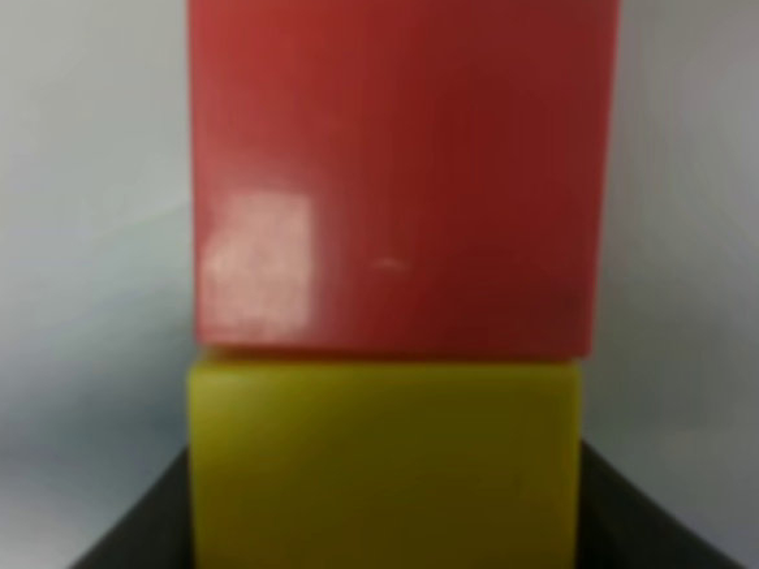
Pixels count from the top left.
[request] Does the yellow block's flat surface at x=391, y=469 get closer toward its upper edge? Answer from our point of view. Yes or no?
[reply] Yes.
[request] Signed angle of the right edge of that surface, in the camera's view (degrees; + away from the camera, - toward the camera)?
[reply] 2
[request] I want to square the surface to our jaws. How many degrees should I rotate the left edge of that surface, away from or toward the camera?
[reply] Turn it 2 deg toward the camera.
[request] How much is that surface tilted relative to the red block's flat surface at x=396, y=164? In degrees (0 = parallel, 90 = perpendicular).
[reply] 1 deg.
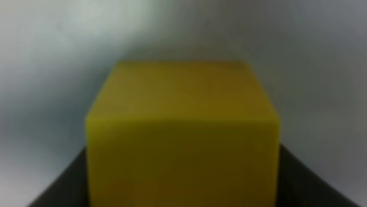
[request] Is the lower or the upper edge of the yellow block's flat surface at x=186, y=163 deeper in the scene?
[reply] The lower edge.
